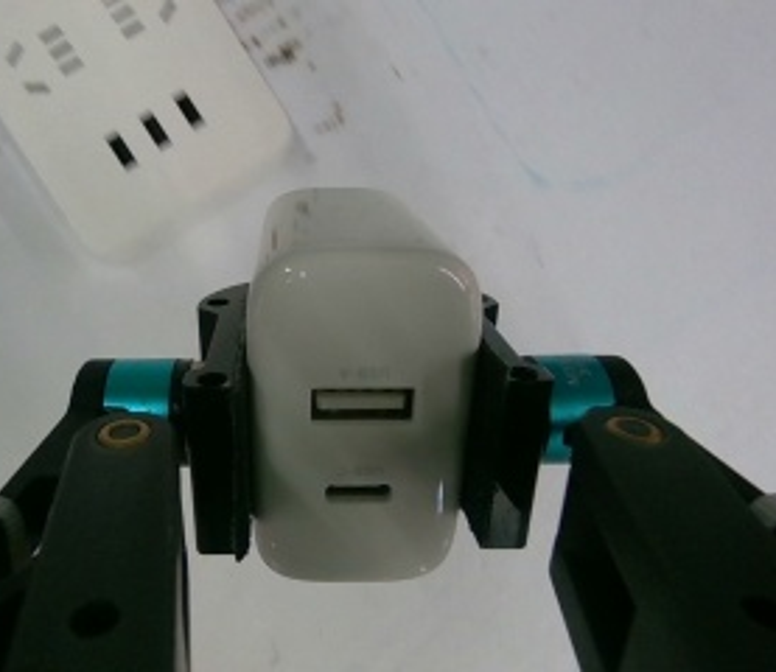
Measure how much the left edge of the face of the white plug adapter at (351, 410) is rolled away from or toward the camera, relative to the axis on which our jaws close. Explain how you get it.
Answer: Normal (right, down, forward): [0.17, 0.29, -0.94]
Line between the fingertips: [0.98, 0.01, 0.18]
Result: 0°
